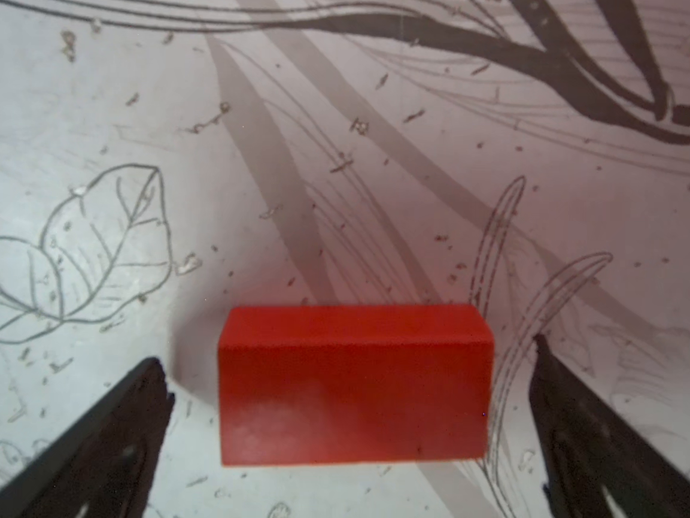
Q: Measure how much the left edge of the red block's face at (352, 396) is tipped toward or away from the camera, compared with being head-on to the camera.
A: Toward by 3°
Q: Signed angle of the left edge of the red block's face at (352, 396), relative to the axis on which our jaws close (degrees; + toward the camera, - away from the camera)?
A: 2
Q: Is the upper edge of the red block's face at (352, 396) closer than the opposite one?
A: Yep
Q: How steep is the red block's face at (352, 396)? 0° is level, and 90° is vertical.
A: 2°
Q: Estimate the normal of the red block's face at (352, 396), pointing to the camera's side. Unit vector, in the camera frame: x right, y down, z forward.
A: [0.03, 0.39, -0.92]
